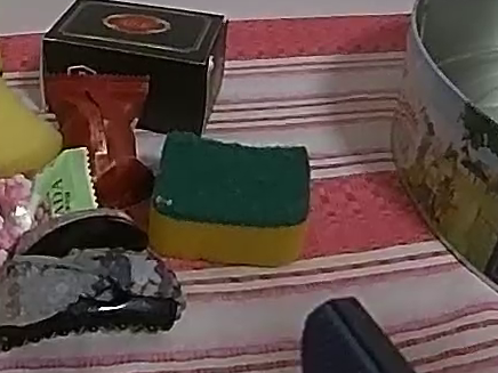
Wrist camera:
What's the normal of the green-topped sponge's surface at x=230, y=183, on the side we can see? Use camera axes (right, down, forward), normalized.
[0.12, -0.73, -0.67]
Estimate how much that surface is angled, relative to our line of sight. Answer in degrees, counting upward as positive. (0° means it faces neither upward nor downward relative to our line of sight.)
48
